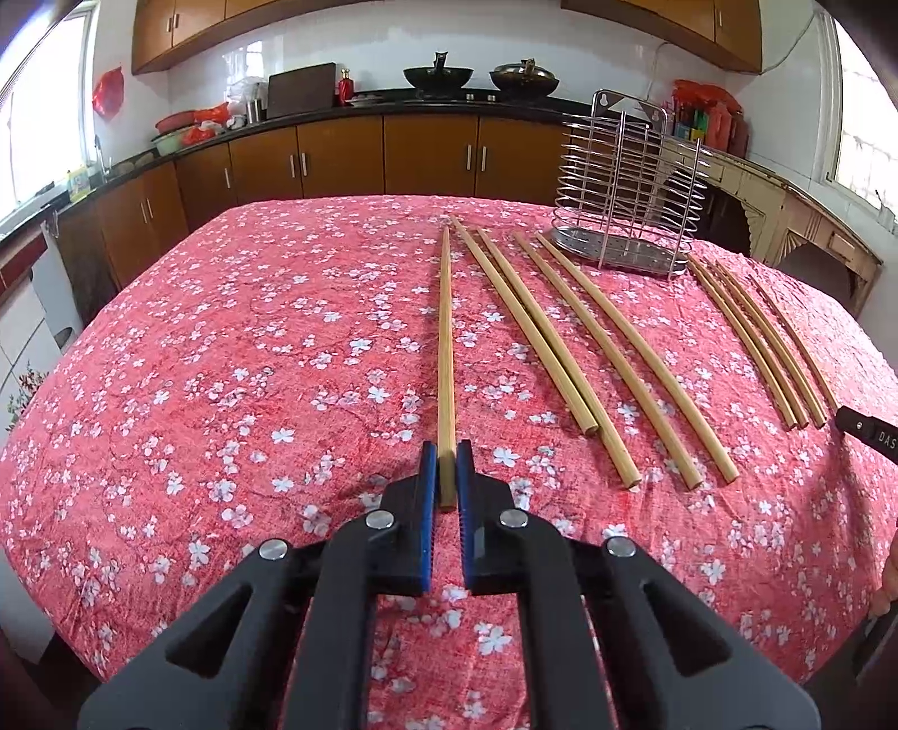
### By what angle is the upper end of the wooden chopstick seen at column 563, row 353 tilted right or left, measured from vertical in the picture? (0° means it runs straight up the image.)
32 deg left

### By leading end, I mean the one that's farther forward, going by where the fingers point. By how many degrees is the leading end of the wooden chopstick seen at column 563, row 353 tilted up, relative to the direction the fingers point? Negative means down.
27

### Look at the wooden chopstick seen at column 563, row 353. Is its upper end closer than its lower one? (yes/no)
No

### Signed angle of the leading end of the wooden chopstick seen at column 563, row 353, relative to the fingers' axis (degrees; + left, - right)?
11

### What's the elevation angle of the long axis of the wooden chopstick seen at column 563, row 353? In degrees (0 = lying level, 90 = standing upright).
1 deg

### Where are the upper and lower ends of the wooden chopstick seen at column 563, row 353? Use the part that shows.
column 477, row 229 and column 636, row 484

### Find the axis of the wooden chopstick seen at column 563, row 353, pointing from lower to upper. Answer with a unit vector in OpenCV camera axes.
(-0.18, -0.66, 0.73)

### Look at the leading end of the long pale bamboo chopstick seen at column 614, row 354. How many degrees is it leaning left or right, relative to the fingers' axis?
11 deg left

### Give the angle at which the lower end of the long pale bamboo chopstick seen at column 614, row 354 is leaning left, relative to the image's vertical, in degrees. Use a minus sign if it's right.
-36

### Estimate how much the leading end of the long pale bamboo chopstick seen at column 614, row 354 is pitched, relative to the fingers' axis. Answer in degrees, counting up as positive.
28

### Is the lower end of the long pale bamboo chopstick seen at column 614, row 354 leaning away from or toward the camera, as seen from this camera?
Toward the camera

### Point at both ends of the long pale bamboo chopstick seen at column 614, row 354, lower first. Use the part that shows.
column 696, row 486 and column 514, row 233

